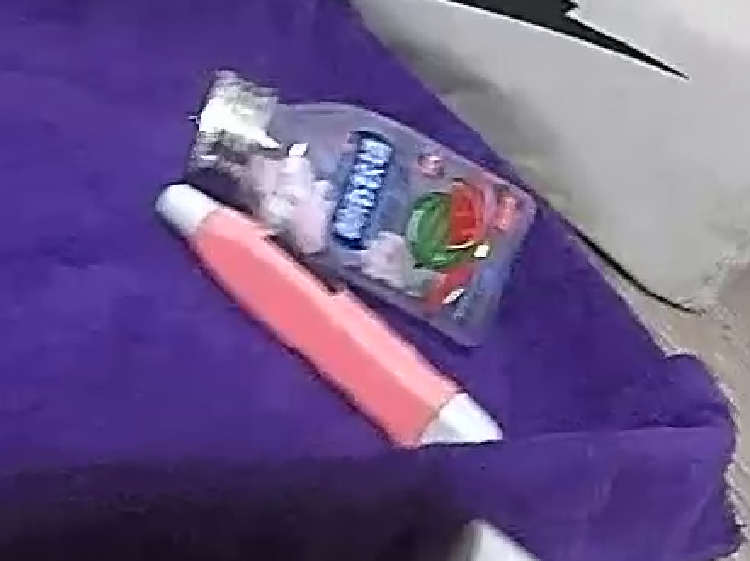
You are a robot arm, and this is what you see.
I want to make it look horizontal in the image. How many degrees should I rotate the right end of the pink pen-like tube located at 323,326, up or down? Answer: Turn it up by 40°
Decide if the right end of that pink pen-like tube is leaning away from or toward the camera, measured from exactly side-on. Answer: Toward
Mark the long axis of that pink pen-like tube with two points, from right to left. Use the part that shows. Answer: 477,463 and 159,199
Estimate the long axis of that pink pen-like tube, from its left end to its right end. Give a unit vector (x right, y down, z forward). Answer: x=0.78, y=0.59, z=-0.23
